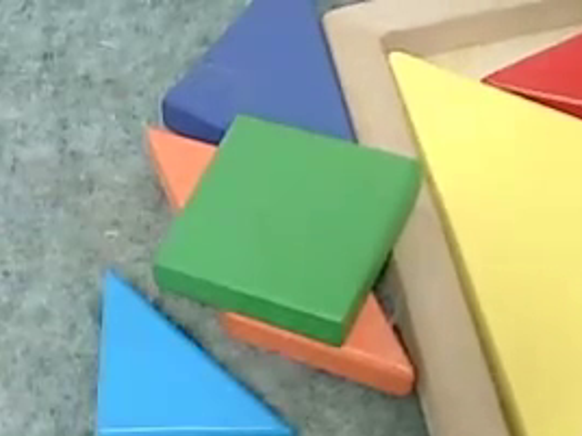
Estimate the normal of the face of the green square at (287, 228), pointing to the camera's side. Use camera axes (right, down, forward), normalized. (0.03, -0.60, -0.80)
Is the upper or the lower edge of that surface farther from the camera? Upper.
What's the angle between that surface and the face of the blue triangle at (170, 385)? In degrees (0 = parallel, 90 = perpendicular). 6°.
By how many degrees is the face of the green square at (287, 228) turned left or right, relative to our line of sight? 2° right.
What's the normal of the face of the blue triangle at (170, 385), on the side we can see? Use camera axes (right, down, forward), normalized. (0.05, -0.68, -0.74)
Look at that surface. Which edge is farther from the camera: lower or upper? Upper.
